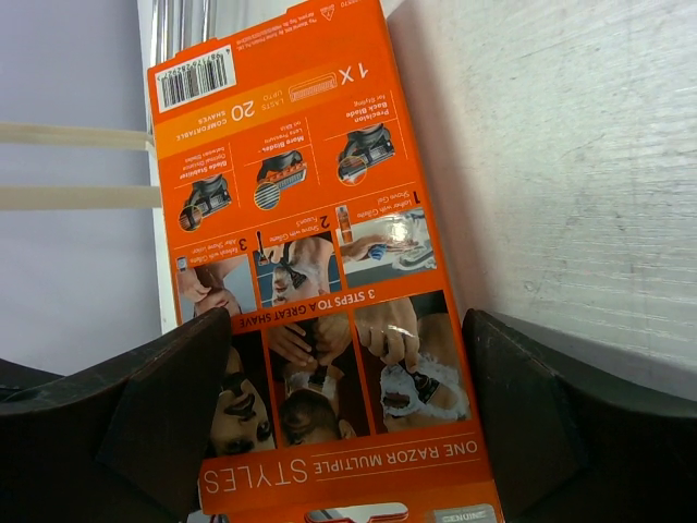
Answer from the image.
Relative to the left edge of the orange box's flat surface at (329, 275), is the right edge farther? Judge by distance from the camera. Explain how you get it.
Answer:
Normal (right, down, forward): (-0.27, -0.11, -0.96)
Result: Nope.
